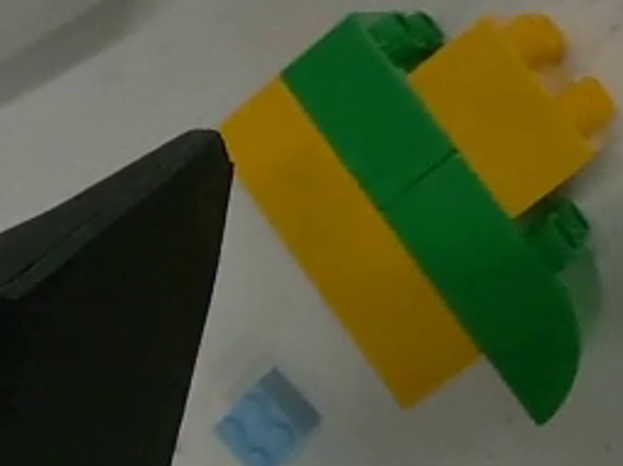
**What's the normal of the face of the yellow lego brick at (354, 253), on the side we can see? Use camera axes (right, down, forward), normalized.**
[-0.41, 0.21, -0.89]

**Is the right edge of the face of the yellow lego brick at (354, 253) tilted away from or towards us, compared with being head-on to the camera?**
towards

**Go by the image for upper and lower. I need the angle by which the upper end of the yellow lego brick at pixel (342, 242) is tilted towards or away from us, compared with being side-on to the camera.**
2° away

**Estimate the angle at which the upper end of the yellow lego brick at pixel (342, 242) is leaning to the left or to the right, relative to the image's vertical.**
34° left

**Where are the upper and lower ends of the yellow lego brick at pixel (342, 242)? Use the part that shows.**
(245, 101) and (441, 387)

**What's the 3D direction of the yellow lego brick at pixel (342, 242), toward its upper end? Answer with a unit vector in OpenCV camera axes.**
[-0.57, -0.82, 0.06]

